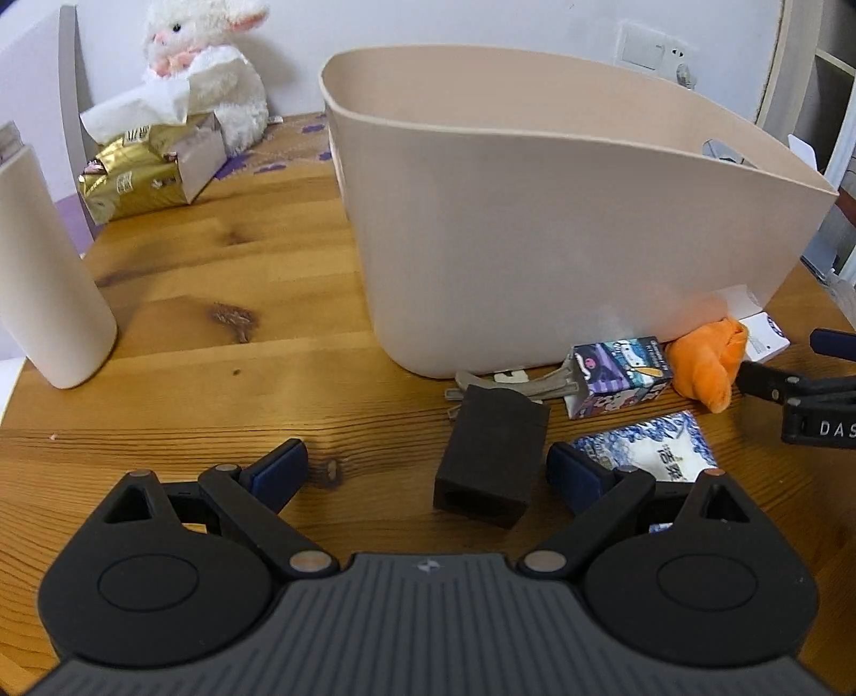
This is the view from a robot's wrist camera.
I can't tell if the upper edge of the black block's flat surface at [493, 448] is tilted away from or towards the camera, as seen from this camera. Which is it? Away.
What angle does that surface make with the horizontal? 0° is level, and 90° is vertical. 1 deg.
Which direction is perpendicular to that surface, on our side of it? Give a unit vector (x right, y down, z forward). (0.00, -0.65, -0.76)
